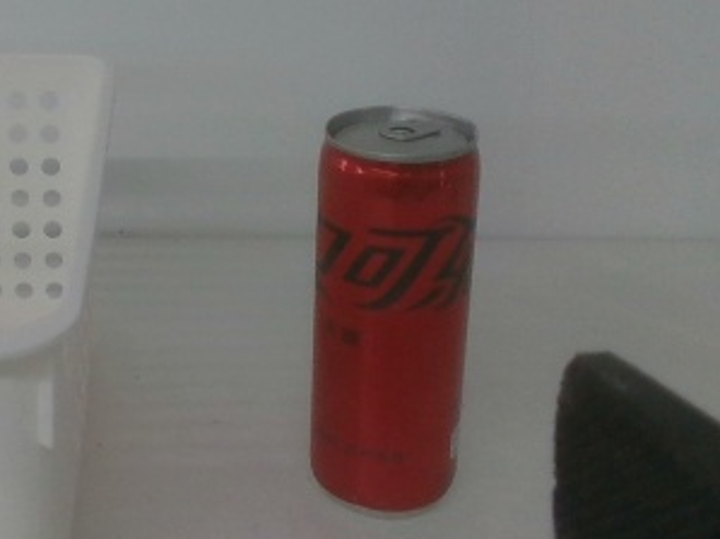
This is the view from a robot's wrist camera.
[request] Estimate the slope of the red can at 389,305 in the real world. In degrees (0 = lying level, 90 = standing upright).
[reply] 86 degrees.
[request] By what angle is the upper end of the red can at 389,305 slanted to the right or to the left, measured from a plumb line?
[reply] Left by 4 degrees.
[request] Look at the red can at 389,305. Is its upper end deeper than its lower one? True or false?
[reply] False.
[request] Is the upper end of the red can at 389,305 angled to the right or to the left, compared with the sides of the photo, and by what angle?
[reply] Right by 1 degree.
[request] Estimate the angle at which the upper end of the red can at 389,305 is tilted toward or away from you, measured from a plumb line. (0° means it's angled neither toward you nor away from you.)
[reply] Toward by 2 degrees.
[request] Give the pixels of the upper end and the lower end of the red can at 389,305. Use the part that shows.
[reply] 392,110 and 387,510
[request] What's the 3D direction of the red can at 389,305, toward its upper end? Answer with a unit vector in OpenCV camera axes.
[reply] [0.01, -0.87, -0.49]
